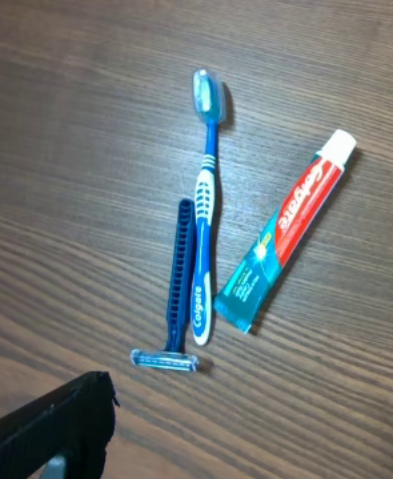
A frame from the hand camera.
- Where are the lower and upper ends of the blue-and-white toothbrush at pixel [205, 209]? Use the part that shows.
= [198, 344] and [214, 70]
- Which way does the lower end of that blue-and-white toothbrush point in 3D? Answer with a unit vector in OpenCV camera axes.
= [-0.06, 0.99, -0.14]
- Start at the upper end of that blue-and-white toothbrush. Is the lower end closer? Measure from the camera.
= Yes.
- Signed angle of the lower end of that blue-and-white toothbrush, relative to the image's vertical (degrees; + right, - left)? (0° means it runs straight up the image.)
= -3
